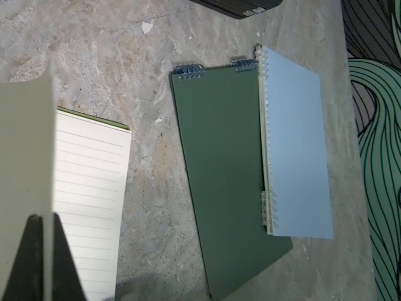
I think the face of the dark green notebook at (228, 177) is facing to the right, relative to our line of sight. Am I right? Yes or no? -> Yes.
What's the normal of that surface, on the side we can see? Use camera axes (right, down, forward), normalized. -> (0.79, 0.03, -0.61)
